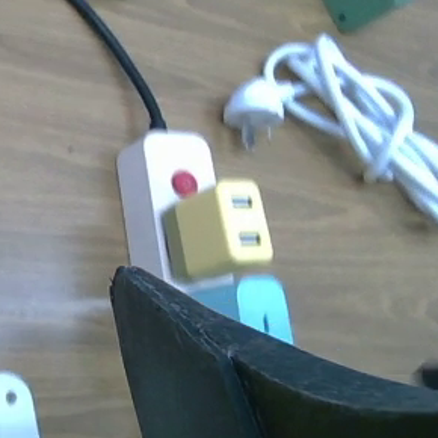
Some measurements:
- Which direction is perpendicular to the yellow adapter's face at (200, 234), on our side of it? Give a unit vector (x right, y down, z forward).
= x=-0.75, y=0.00, z=-0.66
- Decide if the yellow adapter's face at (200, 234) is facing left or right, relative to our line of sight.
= Left
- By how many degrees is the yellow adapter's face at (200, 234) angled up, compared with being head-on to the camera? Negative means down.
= -1
